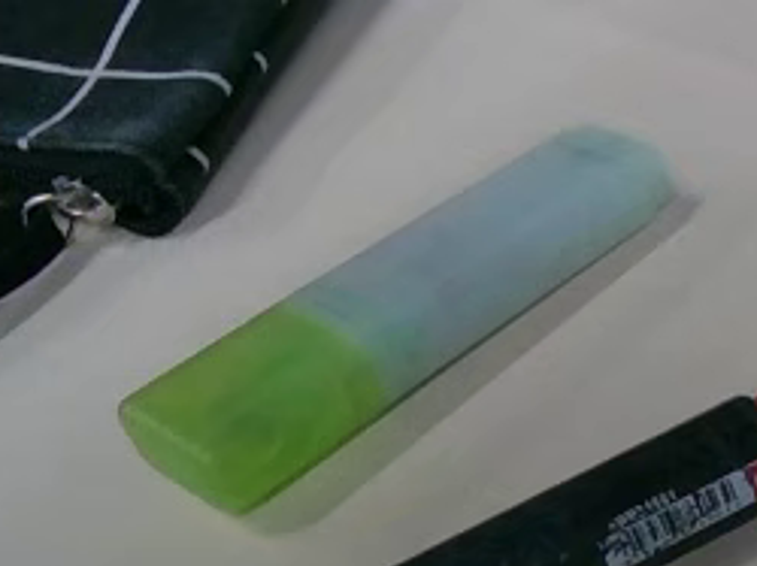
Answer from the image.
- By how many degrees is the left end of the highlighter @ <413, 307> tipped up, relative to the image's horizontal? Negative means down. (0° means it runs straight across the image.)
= -34
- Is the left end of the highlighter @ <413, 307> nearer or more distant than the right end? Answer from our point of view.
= nearer
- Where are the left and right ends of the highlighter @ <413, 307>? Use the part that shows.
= <163, 477> and <655, 144>
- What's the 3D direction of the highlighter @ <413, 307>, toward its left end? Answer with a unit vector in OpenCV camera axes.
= [-0.72, 0.50, -0.48]
